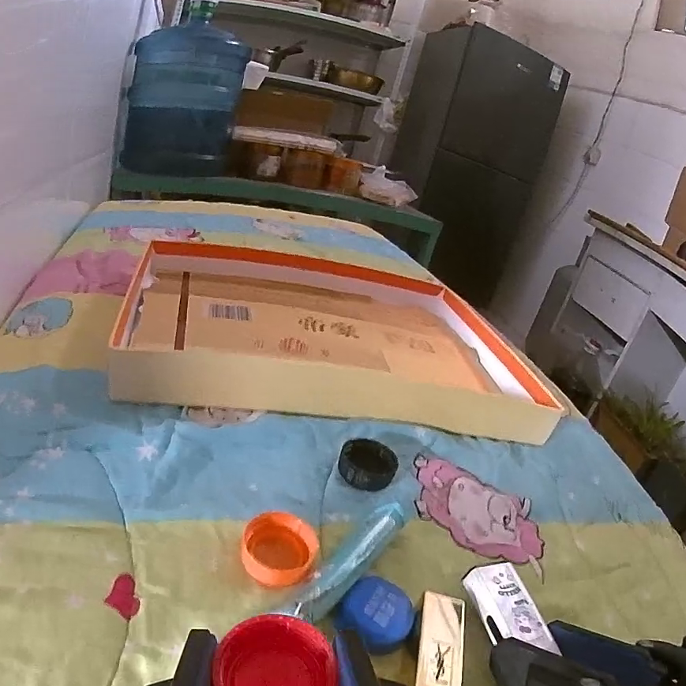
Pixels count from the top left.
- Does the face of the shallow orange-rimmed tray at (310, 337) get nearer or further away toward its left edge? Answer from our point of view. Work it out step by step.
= Normal (right, down, forward): x=0.26, y=-0.89, z=-0.36
Result: nearer
